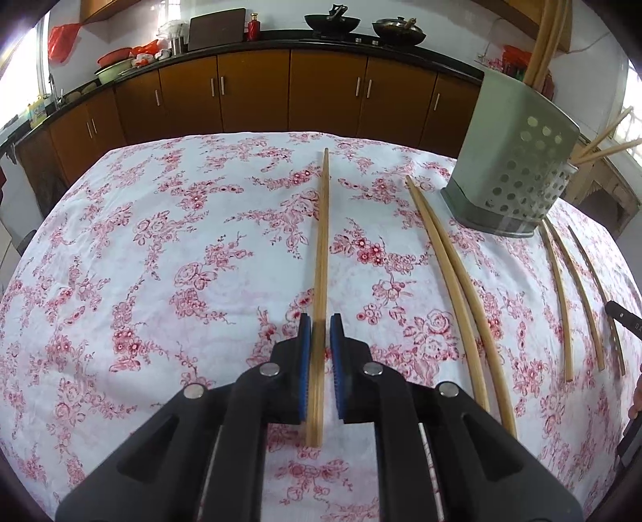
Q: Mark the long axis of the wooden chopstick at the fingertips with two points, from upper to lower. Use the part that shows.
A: column 326, row 148 and column 313, row 447
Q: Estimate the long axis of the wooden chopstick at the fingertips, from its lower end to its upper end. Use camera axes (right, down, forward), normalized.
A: (0.04, -0.77, 0.63)
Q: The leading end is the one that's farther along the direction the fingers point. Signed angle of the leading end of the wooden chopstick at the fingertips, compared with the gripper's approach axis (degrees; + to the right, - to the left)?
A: 3
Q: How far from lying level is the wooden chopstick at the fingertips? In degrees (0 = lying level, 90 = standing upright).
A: 0 degrees
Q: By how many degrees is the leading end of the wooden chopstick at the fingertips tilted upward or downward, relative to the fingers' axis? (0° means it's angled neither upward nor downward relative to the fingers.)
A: 36 degrees up
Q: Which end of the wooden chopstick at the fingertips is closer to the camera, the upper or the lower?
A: Lower
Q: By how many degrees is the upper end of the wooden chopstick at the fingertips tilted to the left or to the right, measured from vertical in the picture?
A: 3 degrees right
